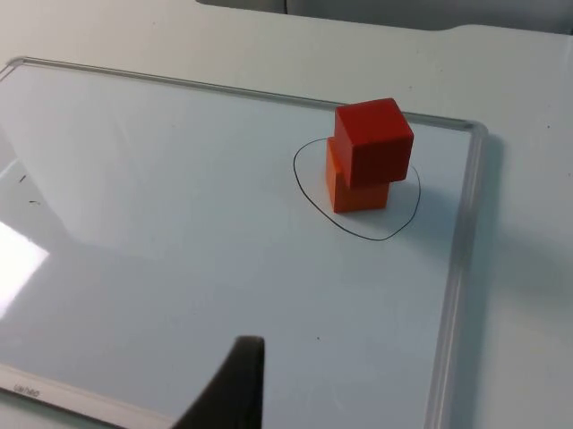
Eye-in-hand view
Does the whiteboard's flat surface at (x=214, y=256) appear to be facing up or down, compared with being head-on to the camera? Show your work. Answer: Normal (right, down, forward): [-0.06, -0.68, -0.74]
Result: up
